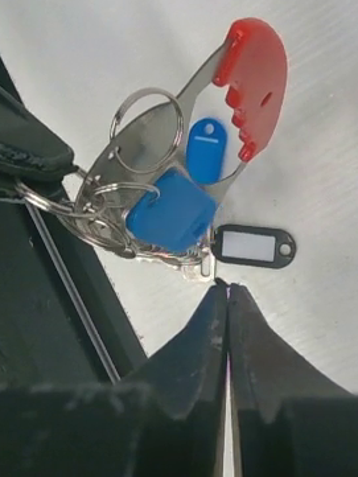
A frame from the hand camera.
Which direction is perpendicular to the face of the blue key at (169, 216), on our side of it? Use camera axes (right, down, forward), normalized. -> (0.63, 0.46, -0.62)
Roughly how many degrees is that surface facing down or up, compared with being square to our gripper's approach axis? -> 10° up.
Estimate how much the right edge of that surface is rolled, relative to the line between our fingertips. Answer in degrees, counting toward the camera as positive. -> -44
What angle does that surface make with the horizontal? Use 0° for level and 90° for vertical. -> 69°.
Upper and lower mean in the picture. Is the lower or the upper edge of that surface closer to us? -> The upper edge.
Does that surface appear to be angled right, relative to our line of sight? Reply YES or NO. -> YES
